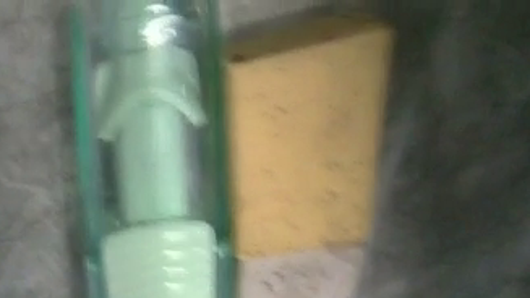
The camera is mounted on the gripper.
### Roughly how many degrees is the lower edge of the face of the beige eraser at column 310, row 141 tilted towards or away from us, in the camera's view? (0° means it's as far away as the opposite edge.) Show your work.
Normal (right, down, forward): [0.24, 0.35, -0.90]
Result: Away by 21°

